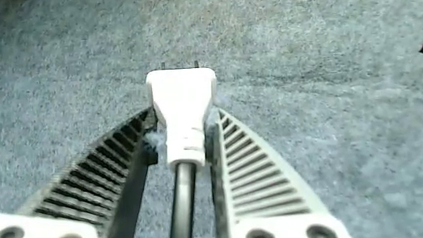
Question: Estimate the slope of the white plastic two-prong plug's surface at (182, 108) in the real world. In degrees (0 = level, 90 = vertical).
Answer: 28°

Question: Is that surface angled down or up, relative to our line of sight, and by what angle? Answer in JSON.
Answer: {"direction": "up", "degrees": 33}

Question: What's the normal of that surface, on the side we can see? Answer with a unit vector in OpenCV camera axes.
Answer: [-0.03, -0.52, -0.85]

